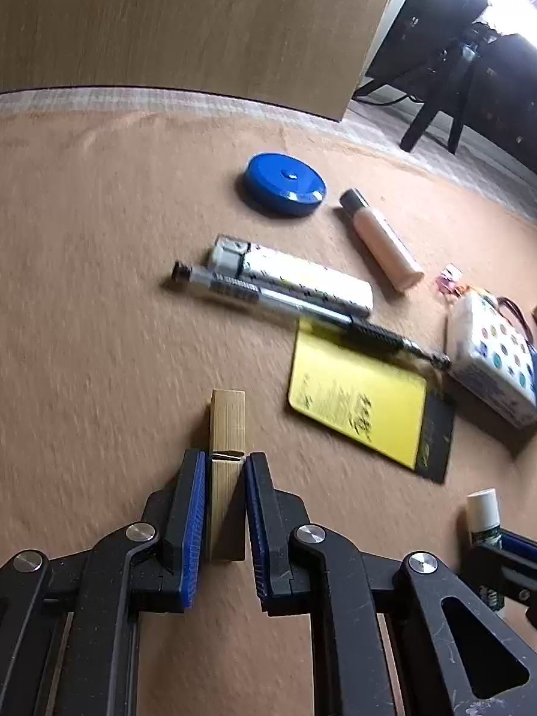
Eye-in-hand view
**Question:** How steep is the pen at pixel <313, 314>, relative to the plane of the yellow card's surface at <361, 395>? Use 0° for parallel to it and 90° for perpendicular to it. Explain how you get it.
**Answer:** Ends: right <449, 365>; left <172, 270>
Axis, left to right (right, down, forward): x=0.94, y=0.28, z=0.20
Other normal: x=0.34, y=-0.45, z=-0.83
Result: 2°.

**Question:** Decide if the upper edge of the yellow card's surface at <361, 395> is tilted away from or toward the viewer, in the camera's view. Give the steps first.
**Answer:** Normal (right, down, forward): x=0.34, y=-0.45, z=-0.83
Result: Away from the viewer.

